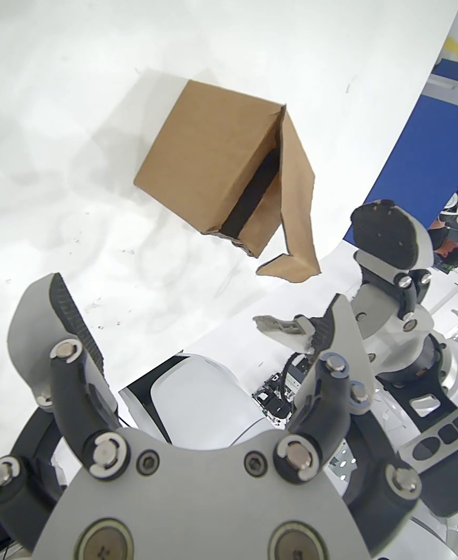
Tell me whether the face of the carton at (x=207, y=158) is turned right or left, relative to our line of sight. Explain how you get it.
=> Normal (right, down, forward): (-0.41, -0.06, -0.91)
Result: left
